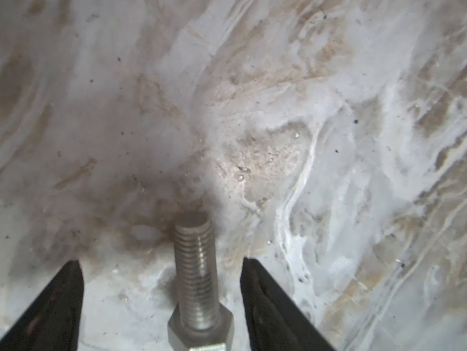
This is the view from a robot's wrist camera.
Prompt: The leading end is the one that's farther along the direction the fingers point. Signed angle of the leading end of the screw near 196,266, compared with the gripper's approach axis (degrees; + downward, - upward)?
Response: -72

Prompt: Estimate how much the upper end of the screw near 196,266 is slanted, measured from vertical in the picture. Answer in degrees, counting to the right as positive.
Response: -4

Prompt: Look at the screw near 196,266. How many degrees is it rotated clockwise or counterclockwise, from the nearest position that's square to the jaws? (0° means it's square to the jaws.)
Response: 6 degrees CCW

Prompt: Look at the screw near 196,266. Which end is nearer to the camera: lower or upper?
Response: Upper

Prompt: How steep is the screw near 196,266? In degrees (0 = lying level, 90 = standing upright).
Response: 7 degrees

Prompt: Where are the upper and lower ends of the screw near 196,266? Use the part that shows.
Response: 191,212 and 200,330

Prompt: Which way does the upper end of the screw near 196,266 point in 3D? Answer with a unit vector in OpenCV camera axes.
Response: [-0.04, -0.94, -0.33]

